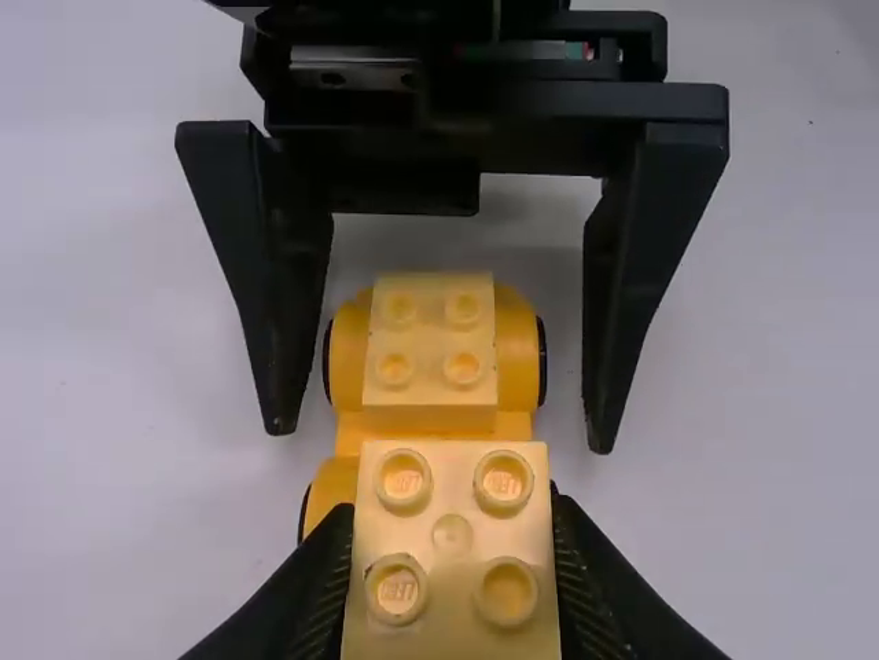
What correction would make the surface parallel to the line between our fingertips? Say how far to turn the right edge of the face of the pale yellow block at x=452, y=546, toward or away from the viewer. turn it 2° away from the viewer
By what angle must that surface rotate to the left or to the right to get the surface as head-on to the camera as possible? turn it 2° to the right
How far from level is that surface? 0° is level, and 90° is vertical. 3°
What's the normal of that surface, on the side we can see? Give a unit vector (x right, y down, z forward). [-0.06, -0.48, -0.87]
